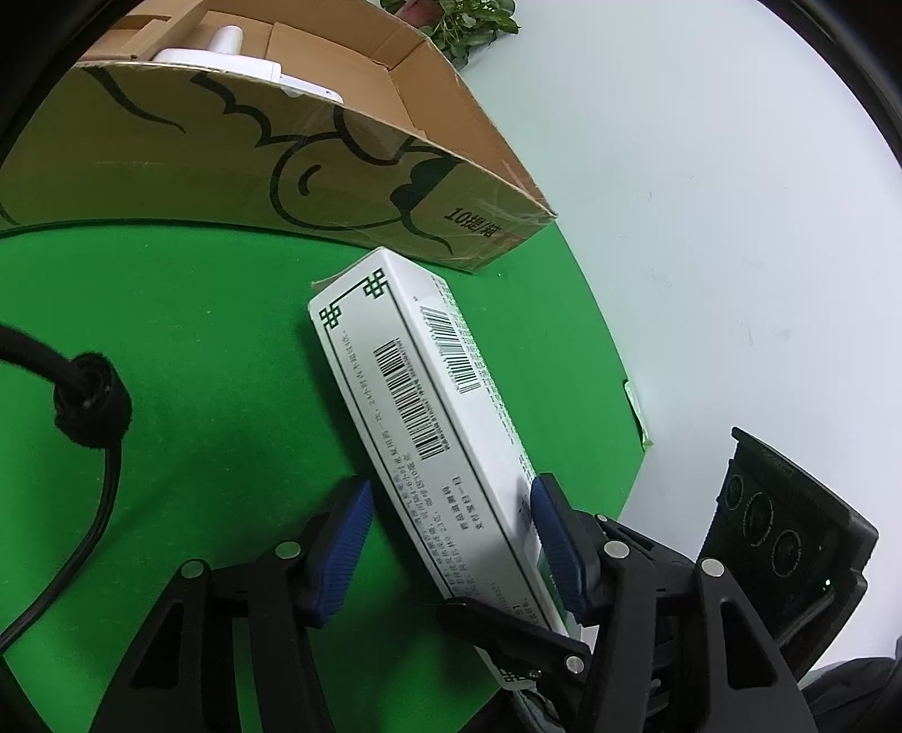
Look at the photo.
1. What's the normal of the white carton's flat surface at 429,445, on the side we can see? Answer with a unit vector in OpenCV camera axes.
(-0.30, 0.03, -0.95)
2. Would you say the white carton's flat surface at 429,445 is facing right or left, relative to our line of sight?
left
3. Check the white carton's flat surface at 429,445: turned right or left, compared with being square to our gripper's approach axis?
left
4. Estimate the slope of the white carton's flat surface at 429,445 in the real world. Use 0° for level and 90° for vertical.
70 deg
